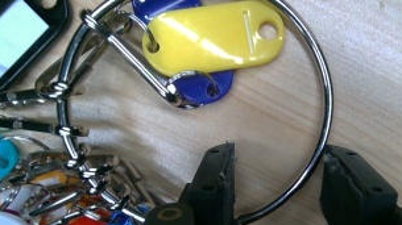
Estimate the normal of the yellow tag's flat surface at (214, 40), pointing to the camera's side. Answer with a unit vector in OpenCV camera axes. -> (-0.01, 0.00, -1.00)
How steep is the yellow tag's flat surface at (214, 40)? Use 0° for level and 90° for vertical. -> 10°
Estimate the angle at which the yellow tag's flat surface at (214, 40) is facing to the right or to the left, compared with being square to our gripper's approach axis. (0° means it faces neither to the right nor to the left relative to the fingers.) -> to the right by 10°
